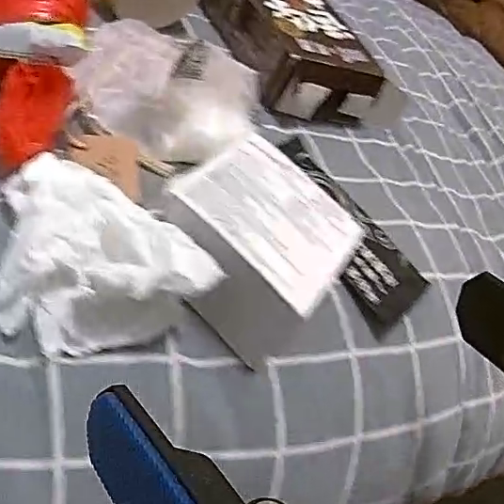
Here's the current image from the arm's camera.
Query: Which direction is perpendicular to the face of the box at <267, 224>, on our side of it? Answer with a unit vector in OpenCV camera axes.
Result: (0.46, -0.59, -0.66)
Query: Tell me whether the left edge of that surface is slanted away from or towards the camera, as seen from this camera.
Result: Towards
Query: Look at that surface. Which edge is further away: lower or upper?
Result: Upper
